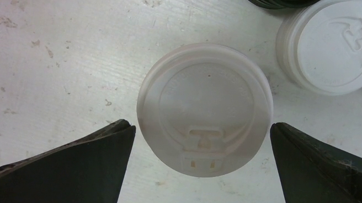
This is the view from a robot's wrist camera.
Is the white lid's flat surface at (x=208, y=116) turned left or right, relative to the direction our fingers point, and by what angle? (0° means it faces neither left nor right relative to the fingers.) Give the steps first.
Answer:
Normal (right, down, forward): (-0.05, 0.24, -0.97)
Fingers: (0.06, -0.78, 0.62)
Result: right by 3 degrees
